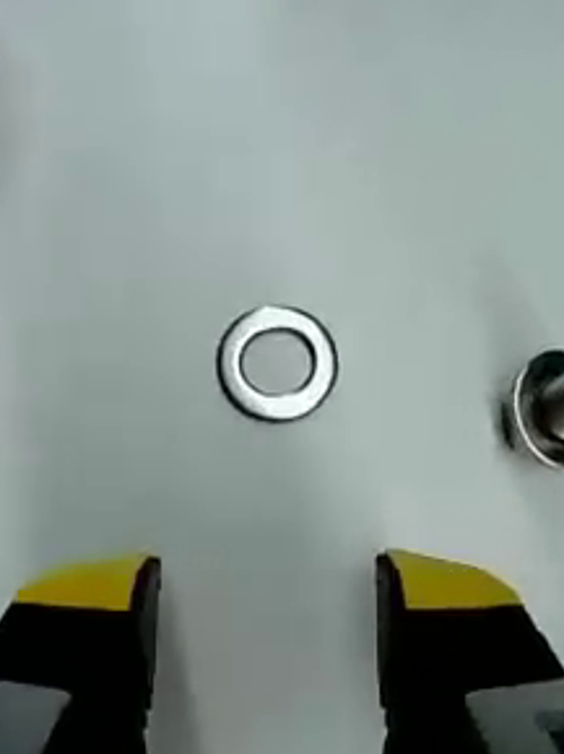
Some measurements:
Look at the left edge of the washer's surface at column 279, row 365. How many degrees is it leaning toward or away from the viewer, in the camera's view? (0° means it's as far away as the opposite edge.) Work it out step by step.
Normal (right, down, forward): (0.02, -0.29, -0.96)
Result: Toward by 1 degree.

